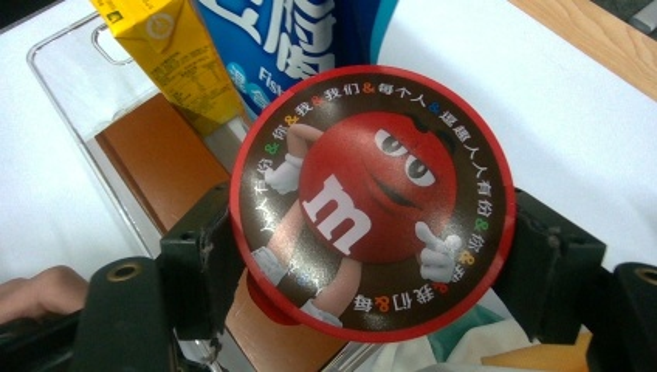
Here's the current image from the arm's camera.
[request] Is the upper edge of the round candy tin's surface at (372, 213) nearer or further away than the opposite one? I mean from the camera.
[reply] Further away.
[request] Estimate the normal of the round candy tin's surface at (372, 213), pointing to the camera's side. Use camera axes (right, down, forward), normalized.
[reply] x=-0.02, y=-0.23, z=-0.97
